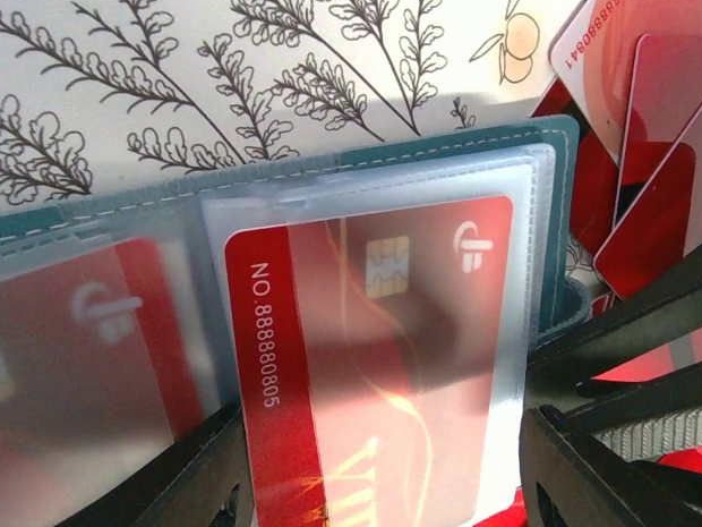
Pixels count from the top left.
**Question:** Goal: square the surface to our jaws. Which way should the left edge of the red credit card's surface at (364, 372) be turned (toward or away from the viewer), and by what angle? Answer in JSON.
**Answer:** {"turn": "away", "degrees": 27}

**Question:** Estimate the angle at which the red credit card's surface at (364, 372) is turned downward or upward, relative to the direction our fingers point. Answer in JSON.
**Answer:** {"direction": "up", "degrees": 3}

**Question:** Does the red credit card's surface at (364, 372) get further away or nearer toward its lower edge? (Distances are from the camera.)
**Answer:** Further away

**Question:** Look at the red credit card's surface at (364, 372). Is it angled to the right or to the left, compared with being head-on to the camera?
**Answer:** Right

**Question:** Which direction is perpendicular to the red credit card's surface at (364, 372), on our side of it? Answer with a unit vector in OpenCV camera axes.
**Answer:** (0.38, 0.34, -0.86)

